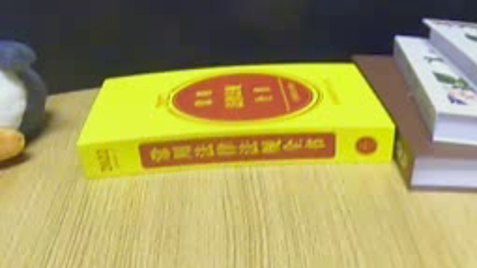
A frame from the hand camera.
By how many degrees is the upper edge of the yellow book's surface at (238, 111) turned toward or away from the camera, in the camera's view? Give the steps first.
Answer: Normal (right, down, forward): (-0.07, -0.89, -0.45)
Result: 65 deg away
